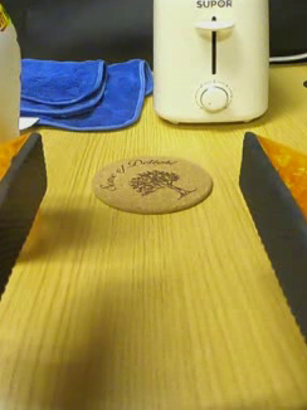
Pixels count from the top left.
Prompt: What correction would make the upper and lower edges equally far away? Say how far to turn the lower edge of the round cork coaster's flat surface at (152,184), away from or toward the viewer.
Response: Turn it away from the viewer by 54°.

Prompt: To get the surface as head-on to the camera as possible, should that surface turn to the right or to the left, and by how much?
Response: Turn it right by 1°.

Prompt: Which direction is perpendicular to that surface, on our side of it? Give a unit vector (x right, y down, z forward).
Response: (-0.01, -0.77, -0.64)

